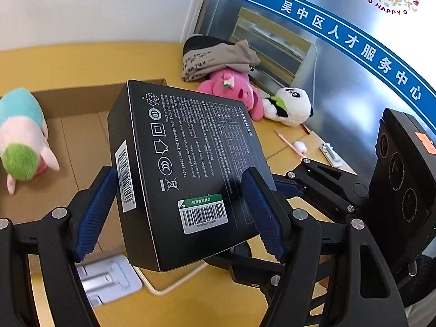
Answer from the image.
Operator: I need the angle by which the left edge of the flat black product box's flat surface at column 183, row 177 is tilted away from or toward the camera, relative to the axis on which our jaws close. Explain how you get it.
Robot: Normal (right, down, forward): [0.61, -0.32, -0.73]
Line between the fingertips: [0.98, -0.02, 0.19]
Result: 28 deg toward
